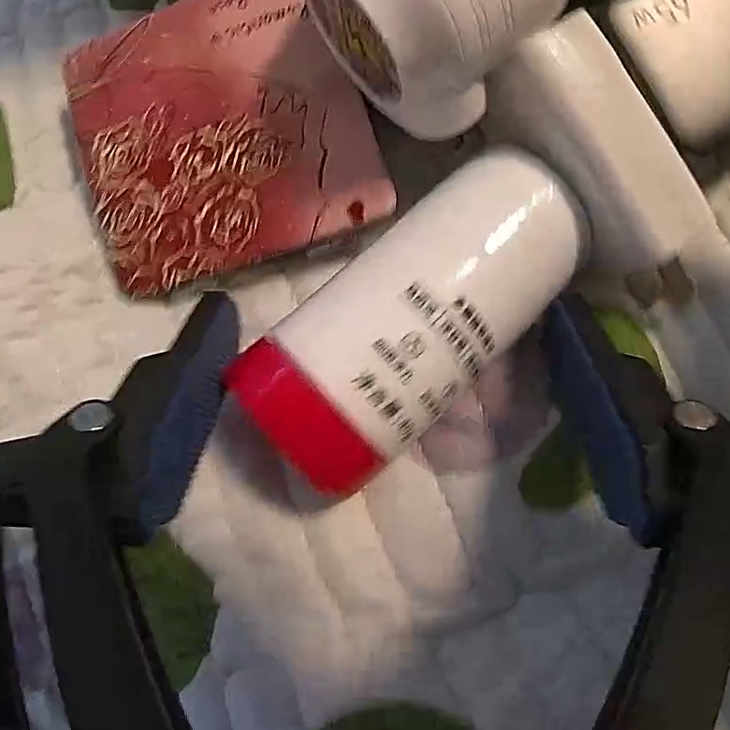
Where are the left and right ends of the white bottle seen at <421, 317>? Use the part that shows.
<274, 445> and <560, 181>
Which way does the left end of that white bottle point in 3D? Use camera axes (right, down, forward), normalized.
x=-0.74, y=0.67, z=-0.08
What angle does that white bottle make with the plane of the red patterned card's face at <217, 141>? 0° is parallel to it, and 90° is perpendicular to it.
15°
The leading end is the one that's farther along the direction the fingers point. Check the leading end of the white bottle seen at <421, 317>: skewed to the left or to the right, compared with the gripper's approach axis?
right
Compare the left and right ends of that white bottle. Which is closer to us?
left
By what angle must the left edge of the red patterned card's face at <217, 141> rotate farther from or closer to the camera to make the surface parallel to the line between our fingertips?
turn it 1° closer to the camera
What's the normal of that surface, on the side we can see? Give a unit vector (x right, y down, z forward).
x=-0.04, y=0.22, z=-0.97
